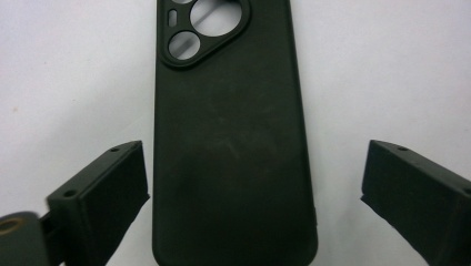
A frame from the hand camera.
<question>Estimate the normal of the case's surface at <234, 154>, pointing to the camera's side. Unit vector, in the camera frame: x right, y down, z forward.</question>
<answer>[-0.10, -0.20, -0.98]</answer>
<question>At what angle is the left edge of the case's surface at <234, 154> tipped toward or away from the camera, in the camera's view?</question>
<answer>Away by 6°</answer>
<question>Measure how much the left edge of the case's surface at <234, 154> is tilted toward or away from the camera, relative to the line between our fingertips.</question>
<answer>Away by 6°</answer>
